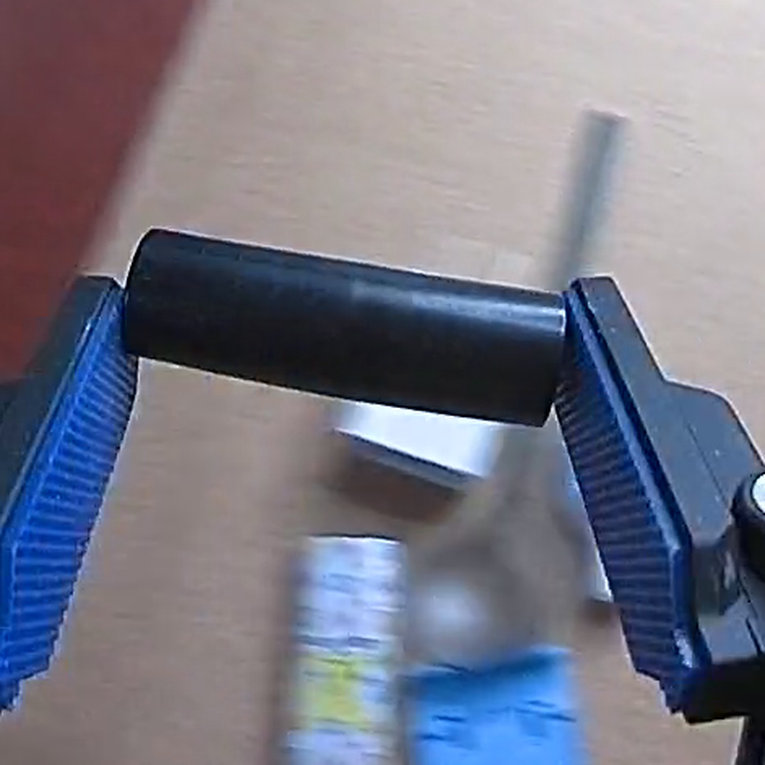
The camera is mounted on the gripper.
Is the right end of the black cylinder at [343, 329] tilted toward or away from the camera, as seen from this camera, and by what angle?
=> 4 degrees toward
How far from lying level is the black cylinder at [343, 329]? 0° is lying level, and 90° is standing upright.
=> 7 degrees
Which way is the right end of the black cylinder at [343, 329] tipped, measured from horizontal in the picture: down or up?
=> down
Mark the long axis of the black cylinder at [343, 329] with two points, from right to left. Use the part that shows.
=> [561, 366] and [126, 283]
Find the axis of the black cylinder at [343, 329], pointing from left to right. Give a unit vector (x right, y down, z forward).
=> [0.98, 0.19, -0.02]
